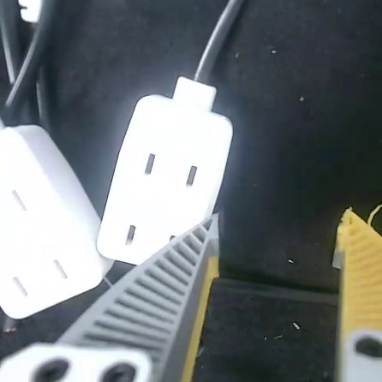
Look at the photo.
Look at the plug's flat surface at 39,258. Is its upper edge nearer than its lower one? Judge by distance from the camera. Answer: yes
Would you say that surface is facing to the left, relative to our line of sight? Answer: yes
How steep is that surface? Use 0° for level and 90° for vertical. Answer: 1°
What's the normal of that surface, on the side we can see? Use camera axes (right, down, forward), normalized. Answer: (-0.09, 0.29, -0.95)
